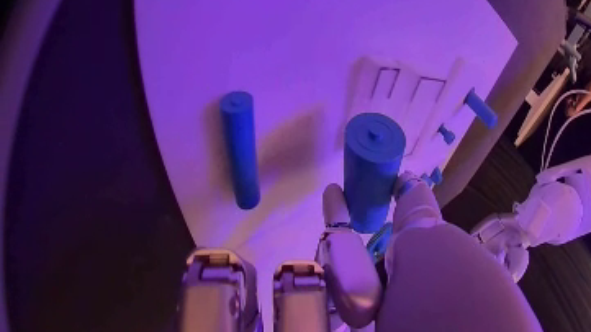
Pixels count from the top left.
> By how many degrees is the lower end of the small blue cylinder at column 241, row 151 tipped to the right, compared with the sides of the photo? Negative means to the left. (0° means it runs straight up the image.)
8
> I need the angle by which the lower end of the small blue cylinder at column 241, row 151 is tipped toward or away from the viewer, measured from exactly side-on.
39 degrees away.
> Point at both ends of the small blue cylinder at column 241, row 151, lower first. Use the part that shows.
column 251, row 208 and column 234, row 91
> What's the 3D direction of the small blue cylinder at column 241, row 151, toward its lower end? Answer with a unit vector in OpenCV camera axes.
[-0.01, 0.75, 0.66]
